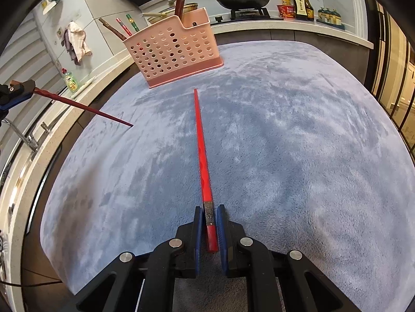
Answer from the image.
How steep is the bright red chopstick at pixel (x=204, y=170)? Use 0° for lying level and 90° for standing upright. 0°.
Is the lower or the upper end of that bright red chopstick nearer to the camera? The lower end.
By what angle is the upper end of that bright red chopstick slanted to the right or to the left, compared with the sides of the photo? To the left by 6°.
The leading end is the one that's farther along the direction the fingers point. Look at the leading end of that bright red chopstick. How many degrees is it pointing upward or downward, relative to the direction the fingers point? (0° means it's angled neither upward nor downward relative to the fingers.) Upward by 39°.
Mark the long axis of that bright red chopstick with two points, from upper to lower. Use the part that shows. (x=195, y=89) and (x=213, y=252)
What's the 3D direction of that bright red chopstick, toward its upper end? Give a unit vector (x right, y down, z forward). [-0.10, -0.74, 0.66]
